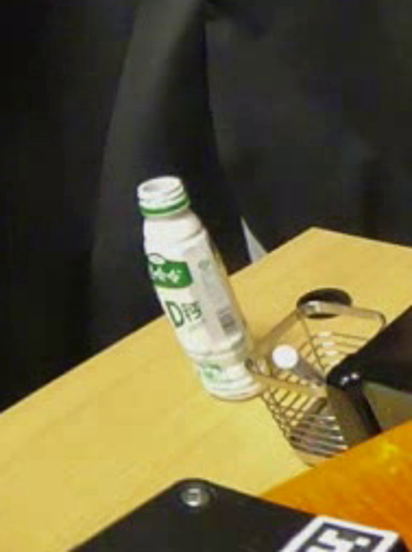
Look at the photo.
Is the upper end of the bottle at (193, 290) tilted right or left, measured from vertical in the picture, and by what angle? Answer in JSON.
{"direction": "left", "degrees": 20}
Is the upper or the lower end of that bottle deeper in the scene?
Lower
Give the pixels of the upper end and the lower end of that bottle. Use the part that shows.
(159, 177) and (240, 400)
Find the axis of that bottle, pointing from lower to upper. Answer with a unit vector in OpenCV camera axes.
[-0.25, -0.90, -0.36]
